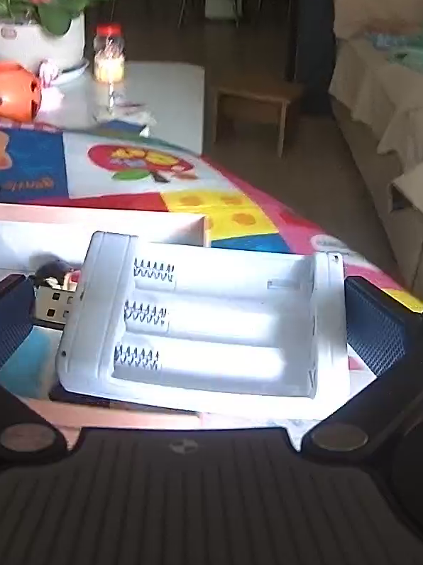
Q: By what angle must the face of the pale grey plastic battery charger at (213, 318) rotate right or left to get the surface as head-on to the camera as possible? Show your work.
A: Normal (right, down, forward): (0.01, -0.42, -0.91)
Result: turn it left by 1 degree
